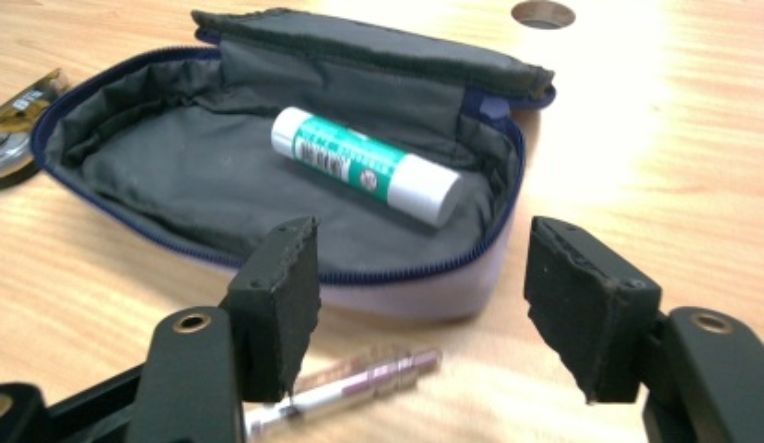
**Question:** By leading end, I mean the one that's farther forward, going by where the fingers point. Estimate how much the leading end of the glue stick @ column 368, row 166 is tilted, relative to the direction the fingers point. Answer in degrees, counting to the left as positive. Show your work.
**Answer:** Ends: left column 273, row 124; right column 458, row 207
Axis, right to left (right, down, forward): x=-0.83, y=-0.42, z=0.37
Fingers: x=0.02, y=-0.31, z=0.95
Result: 61

